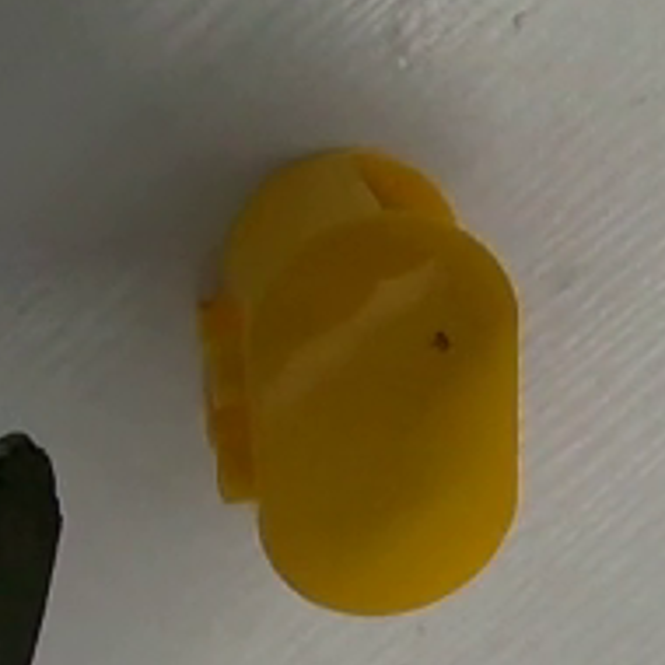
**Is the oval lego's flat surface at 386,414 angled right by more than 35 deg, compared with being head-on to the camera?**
no

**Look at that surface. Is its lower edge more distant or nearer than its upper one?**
more distant

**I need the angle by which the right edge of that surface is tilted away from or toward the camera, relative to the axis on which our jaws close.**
away by 15 deg

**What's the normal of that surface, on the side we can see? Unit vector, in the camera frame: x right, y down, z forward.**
[0.19, 0.38, -0.91]

